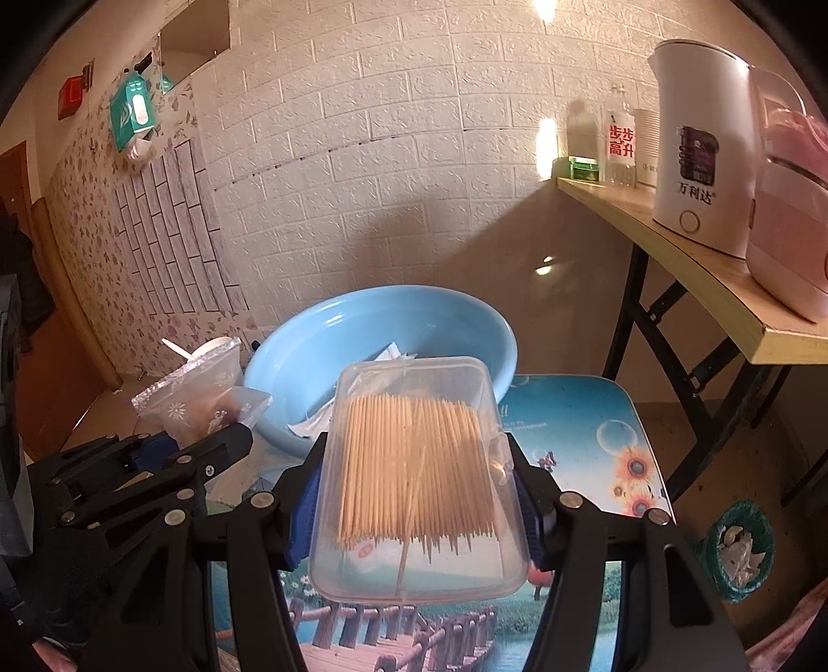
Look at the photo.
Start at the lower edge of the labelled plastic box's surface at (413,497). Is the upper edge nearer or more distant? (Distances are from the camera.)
More distant.
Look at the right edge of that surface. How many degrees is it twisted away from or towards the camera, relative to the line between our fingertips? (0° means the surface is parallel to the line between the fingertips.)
5° towards.
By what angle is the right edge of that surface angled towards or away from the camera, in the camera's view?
5° towards.
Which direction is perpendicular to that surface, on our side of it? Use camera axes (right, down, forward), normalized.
x=-0.08, y=-0.77, z=-0.63
